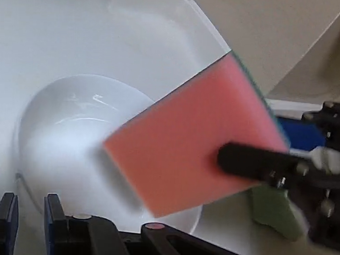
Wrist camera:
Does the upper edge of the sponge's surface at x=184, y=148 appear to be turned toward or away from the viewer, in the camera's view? toward
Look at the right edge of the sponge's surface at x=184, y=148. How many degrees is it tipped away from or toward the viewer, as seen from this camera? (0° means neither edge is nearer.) 25 degrees toward
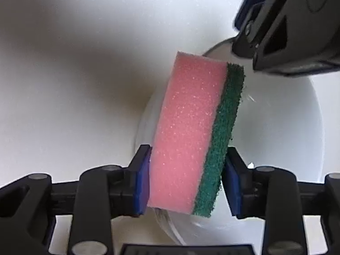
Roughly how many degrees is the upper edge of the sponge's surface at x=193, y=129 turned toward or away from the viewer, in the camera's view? 9 degrees away
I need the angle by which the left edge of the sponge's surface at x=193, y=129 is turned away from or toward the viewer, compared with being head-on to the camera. 0 degrees
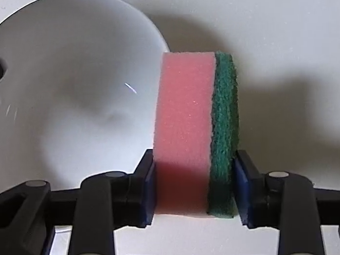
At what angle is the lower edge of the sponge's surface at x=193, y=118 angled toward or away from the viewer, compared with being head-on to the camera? 18 degrees toward
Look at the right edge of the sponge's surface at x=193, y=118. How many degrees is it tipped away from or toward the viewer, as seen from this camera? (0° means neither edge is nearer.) 3 degrees toward
